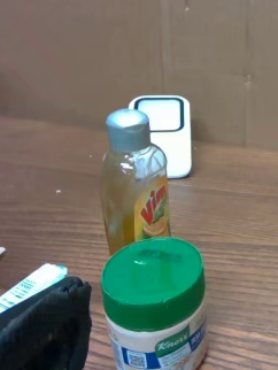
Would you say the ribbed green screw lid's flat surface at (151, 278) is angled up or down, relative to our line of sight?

Up.

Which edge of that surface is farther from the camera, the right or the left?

Left.

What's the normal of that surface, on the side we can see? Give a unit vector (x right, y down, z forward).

(-0.11, -0.87, -0.48)

